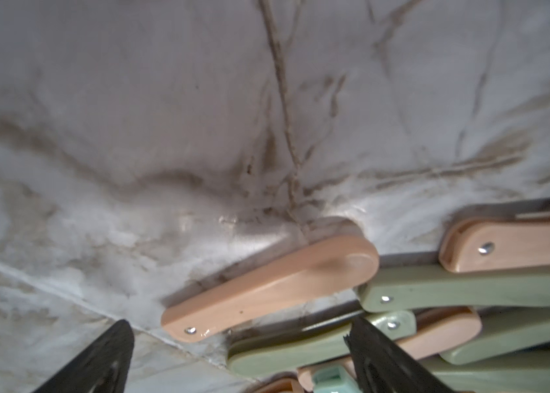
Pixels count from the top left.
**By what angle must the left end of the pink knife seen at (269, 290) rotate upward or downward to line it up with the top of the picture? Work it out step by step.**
Ends: left (161, 331); right (376, 249)
Result: turn it upward by 21 degrees

